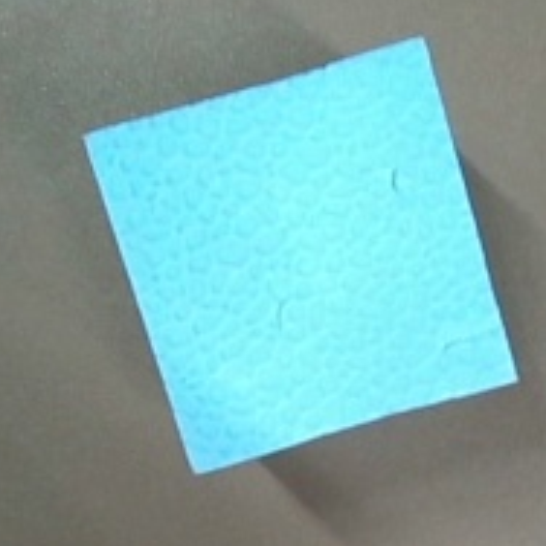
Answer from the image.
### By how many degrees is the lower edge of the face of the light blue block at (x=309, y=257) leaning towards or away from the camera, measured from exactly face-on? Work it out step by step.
Normal (right, down, forward): x=-0.12, y=-0.07, z=-0.99
Result: 5 deg towards

